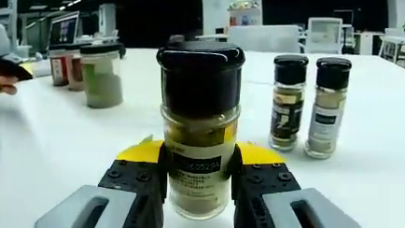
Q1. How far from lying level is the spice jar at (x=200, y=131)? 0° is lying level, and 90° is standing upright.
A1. 85°

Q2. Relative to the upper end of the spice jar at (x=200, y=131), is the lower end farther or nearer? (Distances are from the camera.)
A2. farther

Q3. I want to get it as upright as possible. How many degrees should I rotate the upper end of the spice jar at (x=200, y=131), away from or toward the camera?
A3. turn it 2° away from the camera

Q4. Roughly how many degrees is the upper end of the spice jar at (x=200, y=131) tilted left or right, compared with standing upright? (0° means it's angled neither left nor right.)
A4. 4° right

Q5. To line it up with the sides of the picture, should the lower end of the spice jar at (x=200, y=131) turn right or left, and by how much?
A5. turn it 2° right

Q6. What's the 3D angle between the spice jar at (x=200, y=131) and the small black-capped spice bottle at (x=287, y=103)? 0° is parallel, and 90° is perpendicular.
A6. 3°

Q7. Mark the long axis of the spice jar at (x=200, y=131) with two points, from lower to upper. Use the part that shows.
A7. (x=196, y=218) and (x=203, y=41)

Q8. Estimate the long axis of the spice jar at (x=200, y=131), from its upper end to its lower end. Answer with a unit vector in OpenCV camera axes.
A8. x=-0.03, y=0.89, z=0.45

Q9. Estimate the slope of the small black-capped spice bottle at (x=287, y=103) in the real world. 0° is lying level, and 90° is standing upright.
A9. 89°

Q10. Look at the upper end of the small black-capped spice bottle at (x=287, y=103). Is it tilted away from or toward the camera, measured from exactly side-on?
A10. toward

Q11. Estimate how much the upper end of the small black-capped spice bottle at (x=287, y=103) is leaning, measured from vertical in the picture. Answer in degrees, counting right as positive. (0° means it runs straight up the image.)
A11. 7

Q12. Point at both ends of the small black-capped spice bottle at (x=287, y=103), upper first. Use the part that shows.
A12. (x=291, y=55) and (x=280, y=150)

